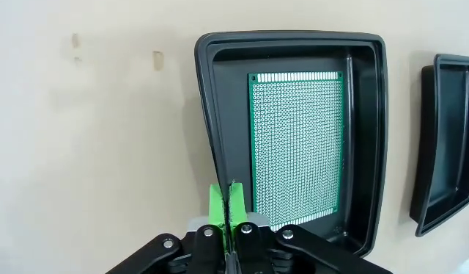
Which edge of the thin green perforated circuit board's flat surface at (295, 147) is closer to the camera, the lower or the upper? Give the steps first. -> Normal (right, down, forward): x=0.30, y=0.21, z=-0.93
Result: the upper edge
